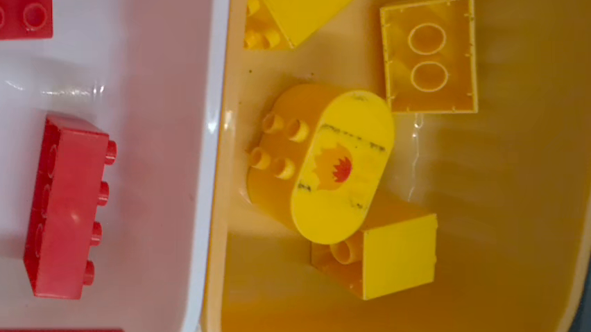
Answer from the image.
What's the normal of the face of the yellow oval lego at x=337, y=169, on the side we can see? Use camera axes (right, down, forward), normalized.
(0.60, 0.22, -0.77)
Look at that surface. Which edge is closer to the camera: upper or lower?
Upper
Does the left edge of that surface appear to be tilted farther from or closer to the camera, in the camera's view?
Closer
